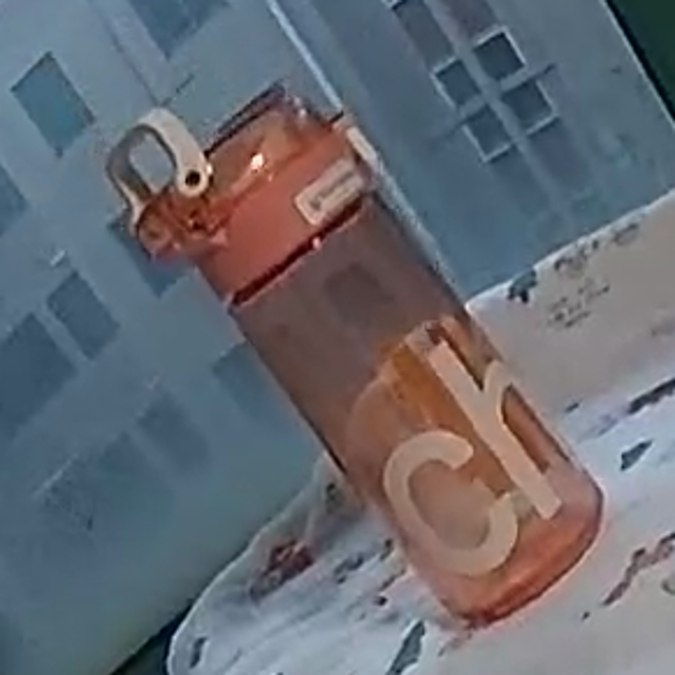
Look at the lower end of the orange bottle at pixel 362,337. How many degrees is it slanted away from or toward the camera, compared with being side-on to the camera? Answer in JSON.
{"direction": "away", "degrees": 4}
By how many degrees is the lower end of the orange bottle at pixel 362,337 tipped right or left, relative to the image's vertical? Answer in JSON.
{"direction": "right", "degrees": 35}
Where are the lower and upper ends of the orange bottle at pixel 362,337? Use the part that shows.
549,591 and 187,82
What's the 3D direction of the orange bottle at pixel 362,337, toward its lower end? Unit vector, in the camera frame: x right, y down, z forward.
(0.61, 0.79, 0.05)
